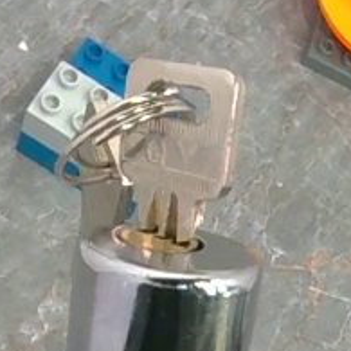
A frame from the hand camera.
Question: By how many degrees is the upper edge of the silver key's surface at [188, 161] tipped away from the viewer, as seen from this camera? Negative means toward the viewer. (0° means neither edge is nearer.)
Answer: 6

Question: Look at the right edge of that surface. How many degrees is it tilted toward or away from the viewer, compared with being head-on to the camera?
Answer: Toward the viewer by 9 deg

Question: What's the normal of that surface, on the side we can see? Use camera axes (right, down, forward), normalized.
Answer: x=-0.17, y=-0.09, z=-0.98

